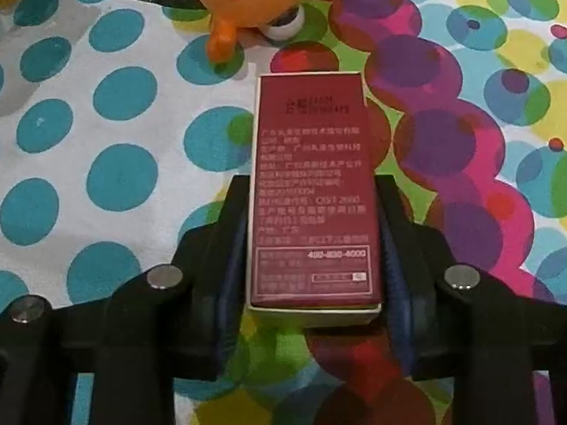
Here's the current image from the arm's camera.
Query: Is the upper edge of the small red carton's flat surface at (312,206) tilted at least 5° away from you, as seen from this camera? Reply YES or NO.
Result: YES
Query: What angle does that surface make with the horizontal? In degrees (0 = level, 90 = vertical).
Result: 1°.
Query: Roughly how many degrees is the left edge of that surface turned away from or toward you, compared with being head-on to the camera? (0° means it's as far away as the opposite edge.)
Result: 0°.
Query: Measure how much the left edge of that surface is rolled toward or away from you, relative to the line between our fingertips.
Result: 1° away.
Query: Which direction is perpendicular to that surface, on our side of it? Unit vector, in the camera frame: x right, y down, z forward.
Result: [-0.06, -0.36, -0.93]
